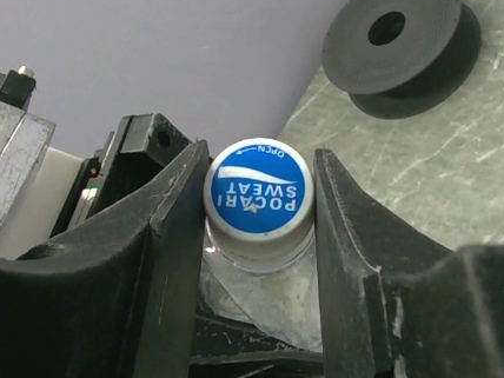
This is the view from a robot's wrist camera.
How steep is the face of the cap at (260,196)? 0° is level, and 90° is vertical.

41 deg

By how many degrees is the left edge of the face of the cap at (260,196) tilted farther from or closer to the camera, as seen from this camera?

2 deg farther from the camera

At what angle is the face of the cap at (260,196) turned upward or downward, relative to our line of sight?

13 deg upward

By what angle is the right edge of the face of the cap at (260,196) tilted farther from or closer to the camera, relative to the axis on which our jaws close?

1 deg farther from the camera

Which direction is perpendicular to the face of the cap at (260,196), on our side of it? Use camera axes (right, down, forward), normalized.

(-0.04, -0.24, -0.97)

